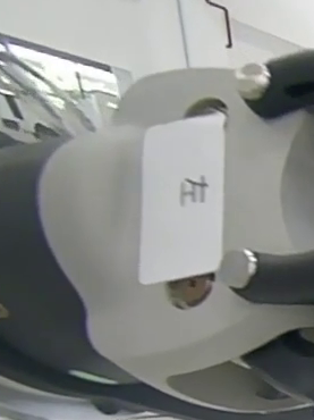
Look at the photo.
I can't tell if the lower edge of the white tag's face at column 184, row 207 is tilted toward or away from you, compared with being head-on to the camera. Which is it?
toward

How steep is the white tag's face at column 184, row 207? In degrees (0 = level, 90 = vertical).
63 deg

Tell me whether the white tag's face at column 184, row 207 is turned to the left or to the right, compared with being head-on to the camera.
left

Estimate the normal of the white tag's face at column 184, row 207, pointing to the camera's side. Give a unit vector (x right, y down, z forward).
x=-0.76, y=-0.44, z=-0.47

